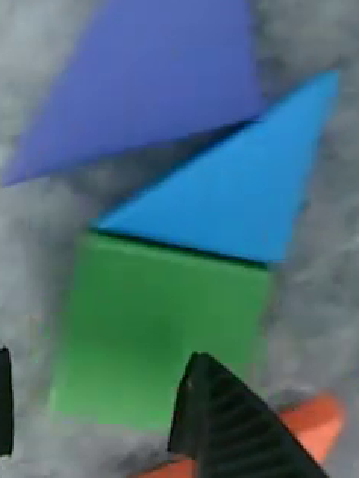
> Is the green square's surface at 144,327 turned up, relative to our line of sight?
no
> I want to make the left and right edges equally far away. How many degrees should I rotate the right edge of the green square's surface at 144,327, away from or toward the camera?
turn it toward the camera by 7 deg
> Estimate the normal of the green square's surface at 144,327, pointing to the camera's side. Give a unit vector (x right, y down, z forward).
(0.17, 0.21, -0.96)
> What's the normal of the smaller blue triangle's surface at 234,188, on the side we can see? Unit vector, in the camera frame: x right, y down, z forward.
(0.14, 0.20, -0.97)
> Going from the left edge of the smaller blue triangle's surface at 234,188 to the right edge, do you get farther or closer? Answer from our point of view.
farther
